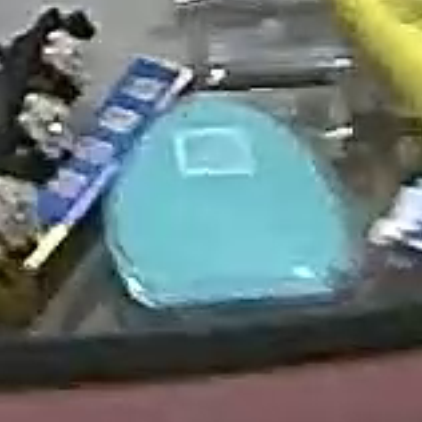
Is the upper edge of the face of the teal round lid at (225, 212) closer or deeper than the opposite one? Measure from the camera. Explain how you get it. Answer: Normal (right, down, forward): (0.10, -0.72, -0.69)
Result: Deeper
